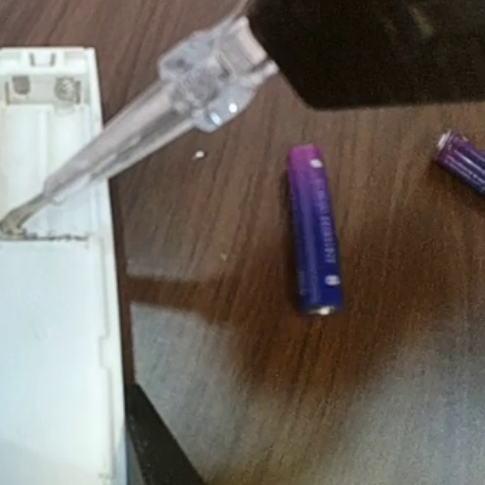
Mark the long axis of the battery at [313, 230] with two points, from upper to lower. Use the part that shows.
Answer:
[302, 145] and [319, 315]
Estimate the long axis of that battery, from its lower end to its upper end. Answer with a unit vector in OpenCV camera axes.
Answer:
[-0.03, -0.92, 0.40]
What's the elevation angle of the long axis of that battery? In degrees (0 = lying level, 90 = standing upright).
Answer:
1 degree
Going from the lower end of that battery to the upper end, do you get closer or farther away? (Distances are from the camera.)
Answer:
farther away
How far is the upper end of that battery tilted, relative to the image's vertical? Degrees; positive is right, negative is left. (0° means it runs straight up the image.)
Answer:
-5
